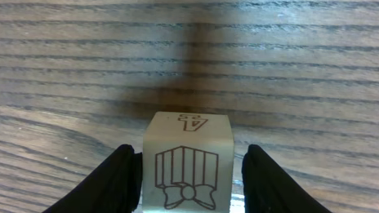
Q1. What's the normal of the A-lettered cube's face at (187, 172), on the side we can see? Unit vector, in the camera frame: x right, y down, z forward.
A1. x=-0.06, y=0.25, z=-0.97

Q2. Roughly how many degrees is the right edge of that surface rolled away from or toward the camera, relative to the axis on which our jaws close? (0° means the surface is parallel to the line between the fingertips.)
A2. 5 degrees toward the camera

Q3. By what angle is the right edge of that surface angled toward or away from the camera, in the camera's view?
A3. 4 degrees toward the camera

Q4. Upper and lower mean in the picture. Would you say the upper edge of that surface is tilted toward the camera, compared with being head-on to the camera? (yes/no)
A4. Yes

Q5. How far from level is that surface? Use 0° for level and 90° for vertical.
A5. 2 degrees

